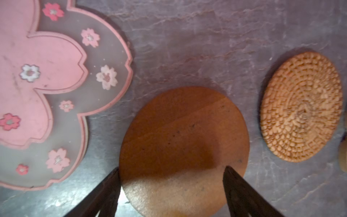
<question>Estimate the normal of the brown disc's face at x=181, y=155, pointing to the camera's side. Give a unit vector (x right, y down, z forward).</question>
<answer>[0.21, 0.08, -0.97]</answer>
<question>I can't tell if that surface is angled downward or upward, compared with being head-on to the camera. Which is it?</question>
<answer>Down.</answer>
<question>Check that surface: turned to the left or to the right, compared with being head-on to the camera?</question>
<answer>Right.</answer>
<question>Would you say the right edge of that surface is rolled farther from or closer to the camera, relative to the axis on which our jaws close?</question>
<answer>Farther.</answer>
